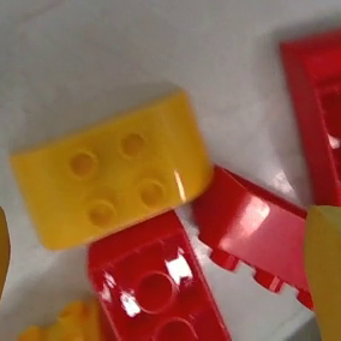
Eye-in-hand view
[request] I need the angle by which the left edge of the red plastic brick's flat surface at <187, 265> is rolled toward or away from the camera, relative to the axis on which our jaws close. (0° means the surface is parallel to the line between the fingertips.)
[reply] 6 degrees toward.
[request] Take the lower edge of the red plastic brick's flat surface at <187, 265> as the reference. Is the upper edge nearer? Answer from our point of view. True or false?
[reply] True.
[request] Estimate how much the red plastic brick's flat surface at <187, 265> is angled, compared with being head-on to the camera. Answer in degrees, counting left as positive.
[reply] -11
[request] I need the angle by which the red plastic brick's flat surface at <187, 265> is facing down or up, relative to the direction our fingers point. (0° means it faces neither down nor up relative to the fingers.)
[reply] 23 degrees up.
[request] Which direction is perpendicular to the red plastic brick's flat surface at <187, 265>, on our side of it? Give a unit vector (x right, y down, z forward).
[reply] (0.14, 0.29, -0.95)
